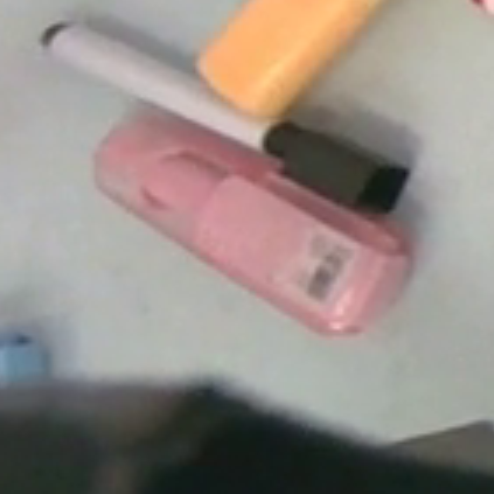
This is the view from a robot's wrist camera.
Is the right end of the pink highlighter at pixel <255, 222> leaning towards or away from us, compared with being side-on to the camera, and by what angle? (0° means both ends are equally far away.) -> Towards us by 39°.
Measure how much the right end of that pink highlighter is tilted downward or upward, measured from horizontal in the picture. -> Downward by 31°.
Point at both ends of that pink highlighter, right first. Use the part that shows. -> <389, 304> and <110, 135>
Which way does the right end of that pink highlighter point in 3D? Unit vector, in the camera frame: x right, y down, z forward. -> [0.62, 0.48, -0.62]
